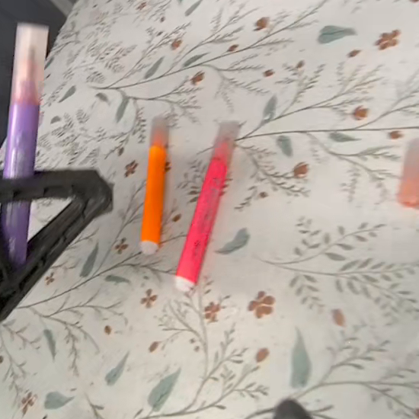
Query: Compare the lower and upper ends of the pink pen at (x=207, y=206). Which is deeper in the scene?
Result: The upper end
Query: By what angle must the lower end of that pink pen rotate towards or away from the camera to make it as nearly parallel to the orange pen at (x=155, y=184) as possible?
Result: Turn it towards the camera by 10 deg
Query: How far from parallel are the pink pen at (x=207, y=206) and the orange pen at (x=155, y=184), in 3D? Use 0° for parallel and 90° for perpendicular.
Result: 17 deg
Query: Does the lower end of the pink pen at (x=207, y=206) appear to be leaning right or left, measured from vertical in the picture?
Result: Left
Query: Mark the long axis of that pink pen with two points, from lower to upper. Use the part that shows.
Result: (x=182, y=291) and (x=231, y=121)
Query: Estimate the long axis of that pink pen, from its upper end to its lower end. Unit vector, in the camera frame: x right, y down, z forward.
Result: (-0.27, 0.87, -0.41)
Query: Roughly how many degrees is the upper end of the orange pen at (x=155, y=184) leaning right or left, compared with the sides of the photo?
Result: Right by 5 deg
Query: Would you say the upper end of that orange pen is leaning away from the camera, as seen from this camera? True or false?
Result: True
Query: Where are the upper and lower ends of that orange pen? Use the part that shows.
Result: (x=161, y=116) and (x=149, y=254)
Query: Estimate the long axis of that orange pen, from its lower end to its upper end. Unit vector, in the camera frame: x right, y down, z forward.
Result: (0.02, -0.82, 0.57)
